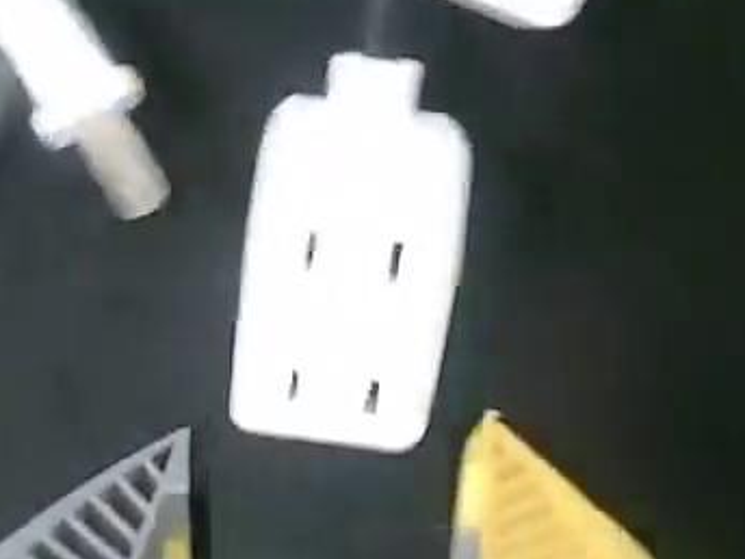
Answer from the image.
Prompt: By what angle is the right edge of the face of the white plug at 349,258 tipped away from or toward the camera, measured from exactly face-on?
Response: 1° toward

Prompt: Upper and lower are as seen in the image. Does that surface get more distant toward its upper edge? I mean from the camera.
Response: no

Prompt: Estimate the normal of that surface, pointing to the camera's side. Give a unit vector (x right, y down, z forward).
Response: [0.00, 0.18, -0.98]

